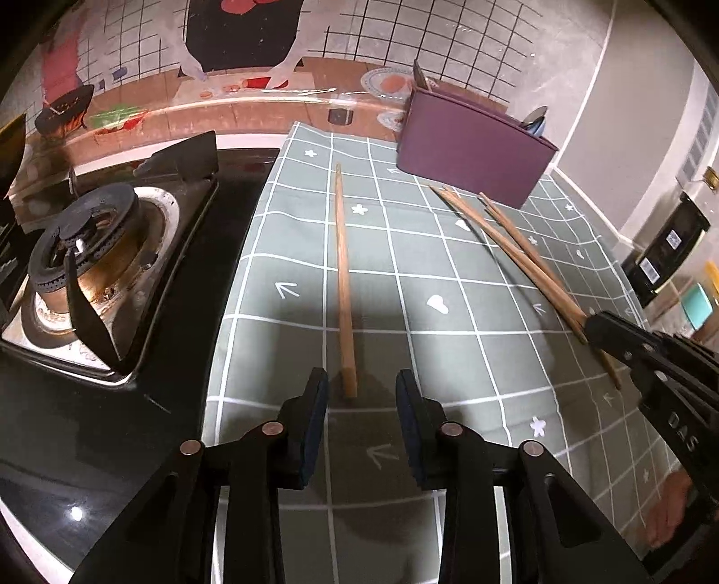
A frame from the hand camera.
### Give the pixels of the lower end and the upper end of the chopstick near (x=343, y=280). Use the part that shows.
(x=350, y=398) and (x=337, y=163)

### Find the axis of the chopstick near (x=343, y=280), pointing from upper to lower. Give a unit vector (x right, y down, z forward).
(0.08, 0.78, -0.62)

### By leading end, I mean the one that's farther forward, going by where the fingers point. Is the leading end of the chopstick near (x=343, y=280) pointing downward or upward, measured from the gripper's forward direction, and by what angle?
39 deg up

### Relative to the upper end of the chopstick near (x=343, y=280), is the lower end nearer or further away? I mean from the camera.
nearer

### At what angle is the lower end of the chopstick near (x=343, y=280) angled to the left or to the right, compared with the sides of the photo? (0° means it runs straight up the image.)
3 deg right

